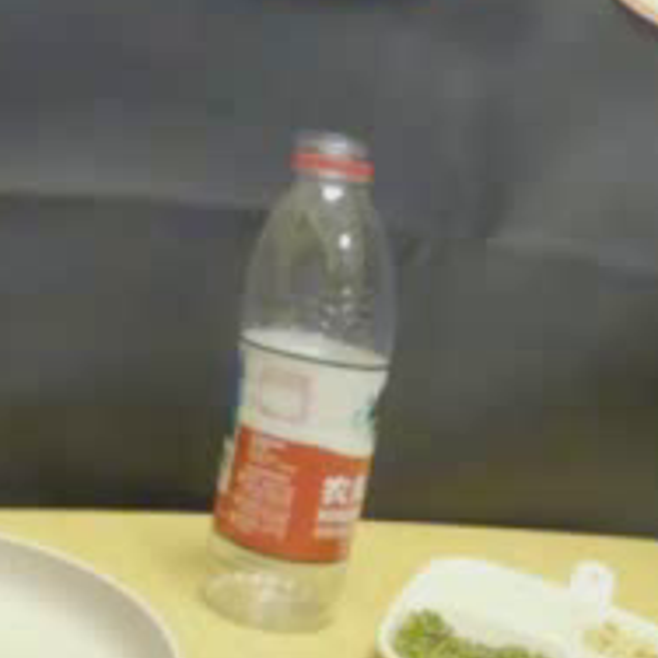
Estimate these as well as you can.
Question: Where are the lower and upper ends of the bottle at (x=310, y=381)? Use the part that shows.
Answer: (x=265, y=628) and (x=330, y=134)

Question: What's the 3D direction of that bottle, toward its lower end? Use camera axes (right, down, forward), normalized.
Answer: x=-0.15, y=0.99, z=-0.03

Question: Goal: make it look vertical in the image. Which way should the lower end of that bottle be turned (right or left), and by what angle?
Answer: turn it right by 7 degrees

